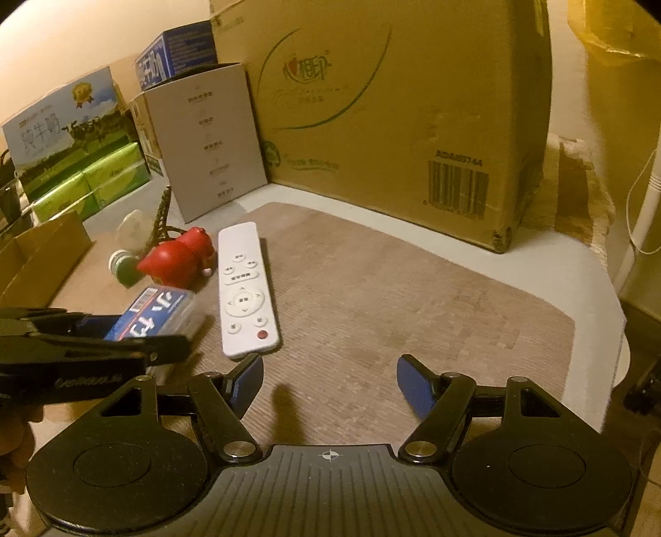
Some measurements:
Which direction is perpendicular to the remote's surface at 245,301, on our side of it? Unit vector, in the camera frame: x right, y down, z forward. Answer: [-0.07, -0.71, -0.70]
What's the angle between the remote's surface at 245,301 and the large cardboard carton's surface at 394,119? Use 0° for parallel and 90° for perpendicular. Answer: 88°.
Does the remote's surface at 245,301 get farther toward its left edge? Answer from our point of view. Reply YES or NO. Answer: YES
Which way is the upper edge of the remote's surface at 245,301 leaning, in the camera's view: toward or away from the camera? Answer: Away.
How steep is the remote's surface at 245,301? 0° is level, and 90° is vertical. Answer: 6°.
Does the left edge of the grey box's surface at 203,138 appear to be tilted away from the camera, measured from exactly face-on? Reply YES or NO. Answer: NO
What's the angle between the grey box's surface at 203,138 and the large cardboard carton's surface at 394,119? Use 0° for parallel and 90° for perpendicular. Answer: 85°.
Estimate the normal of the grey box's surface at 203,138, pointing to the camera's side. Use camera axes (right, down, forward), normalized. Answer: [0.67, 0.39, -0.63]
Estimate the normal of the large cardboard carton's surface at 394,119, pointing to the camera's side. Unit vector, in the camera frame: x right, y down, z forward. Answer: [-0.67, 0.53, -0.52]
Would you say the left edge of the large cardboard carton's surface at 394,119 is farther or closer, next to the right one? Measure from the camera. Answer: Farther.
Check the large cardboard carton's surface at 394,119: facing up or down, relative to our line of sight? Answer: Down.
